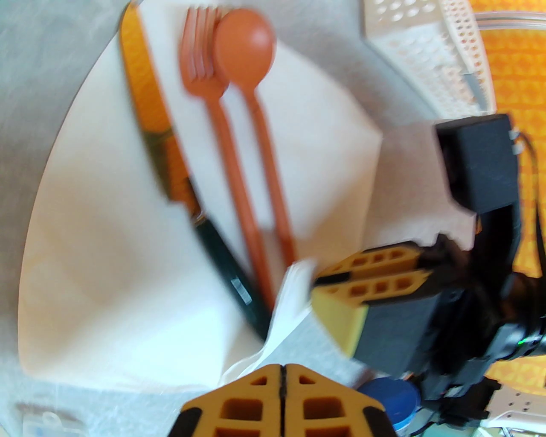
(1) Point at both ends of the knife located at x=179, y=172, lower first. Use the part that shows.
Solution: x=266, y=338 and x=116, y=8
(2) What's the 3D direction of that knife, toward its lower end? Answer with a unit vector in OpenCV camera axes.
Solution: [0.37, 0.87, 0.32]
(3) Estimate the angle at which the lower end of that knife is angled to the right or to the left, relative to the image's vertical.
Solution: To the right by 24°.
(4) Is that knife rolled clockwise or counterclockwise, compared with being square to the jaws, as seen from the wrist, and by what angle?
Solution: Counterclockwise by 23°.
